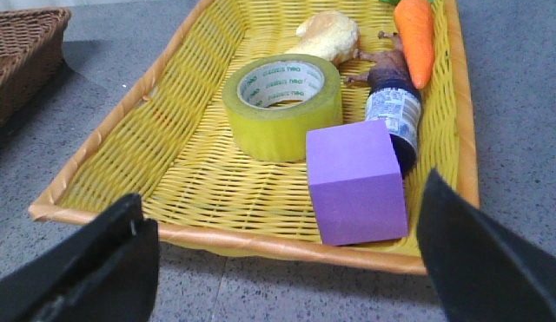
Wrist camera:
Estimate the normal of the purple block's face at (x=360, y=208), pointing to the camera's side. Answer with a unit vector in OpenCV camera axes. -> x=-0.04, y=0.52, z=-0.85
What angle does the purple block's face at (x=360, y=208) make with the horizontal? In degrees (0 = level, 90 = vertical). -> 75 degrees
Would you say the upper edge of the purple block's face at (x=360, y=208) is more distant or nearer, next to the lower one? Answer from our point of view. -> nearer
